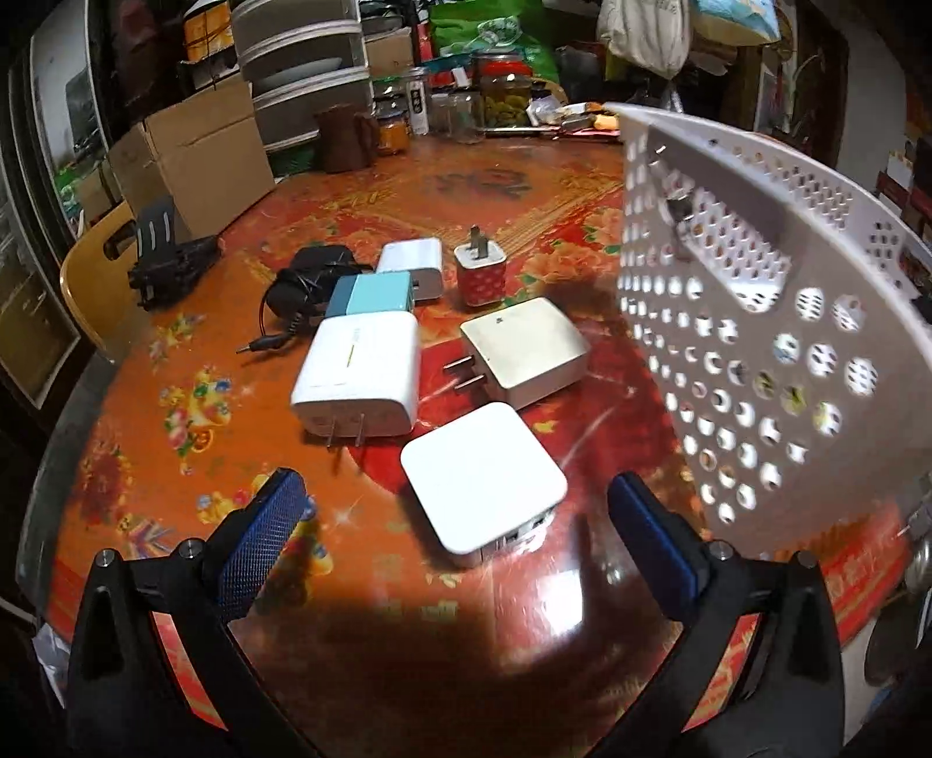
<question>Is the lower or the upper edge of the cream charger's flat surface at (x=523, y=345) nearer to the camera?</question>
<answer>Lower.</answer>
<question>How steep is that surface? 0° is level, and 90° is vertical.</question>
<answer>1°.</answer>
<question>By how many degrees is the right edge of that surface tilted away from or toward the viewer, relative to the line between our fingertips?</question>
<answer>6° toward.</answer>
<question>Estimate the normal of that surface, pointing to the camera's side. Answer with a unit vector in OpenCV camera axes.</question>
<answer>x=-0.07, y=-0.62, z=-0.78</answer>
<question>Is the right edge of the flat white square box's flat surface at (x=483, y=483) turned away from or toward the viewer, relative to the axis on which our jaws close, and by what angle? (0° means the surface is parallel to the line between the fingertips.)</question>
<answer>7° toward.</answer>
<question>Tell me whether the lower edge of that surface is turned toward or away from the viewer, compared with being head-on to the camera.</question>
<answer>Toward.</answer>
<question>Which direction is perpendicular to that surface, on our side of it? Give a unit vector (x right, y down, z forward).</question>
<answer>x=-0.09, y=-0.62, z=-0.78</answer>
